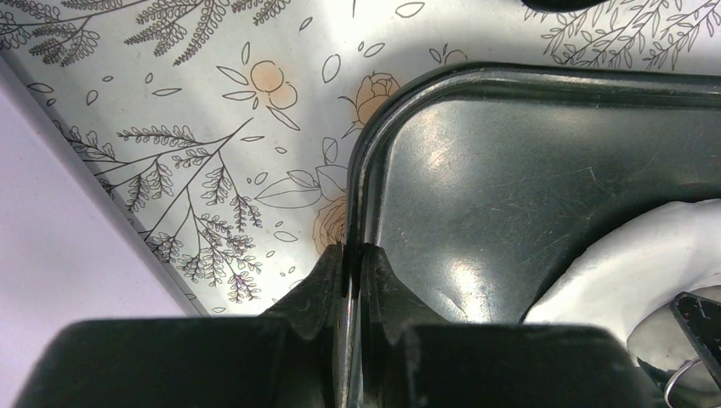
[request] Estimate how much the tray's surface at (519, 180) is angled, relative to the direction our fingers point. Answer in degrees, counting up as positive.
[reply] 18
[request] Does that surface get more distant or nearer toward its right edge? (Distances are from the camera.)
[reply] More distant
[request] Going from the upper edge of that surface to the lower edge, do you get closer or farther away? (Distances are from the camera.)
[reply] Farther away
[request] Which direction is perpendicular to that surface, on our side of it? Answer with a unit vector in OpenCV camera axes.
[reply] x=0.08, y=0.51, z=-0.85
